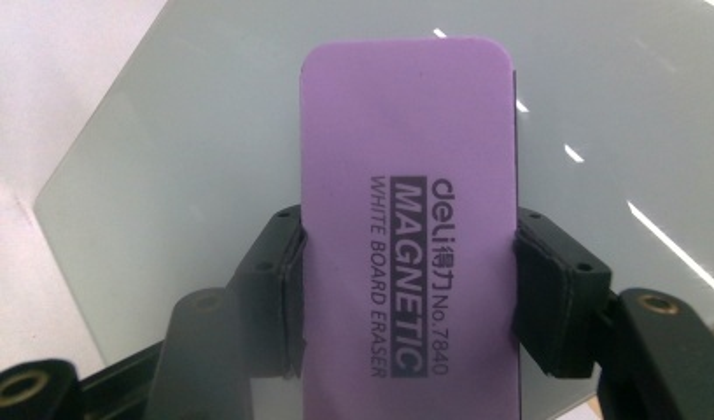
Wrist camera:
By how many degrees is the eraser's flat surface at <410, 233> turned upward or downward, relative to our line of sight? 4° down
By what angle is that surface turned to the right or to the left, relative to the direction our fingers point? 5° left
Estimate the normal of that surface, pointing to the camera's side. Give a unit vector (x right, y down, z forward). (-0.11, 0.00, -0.99)
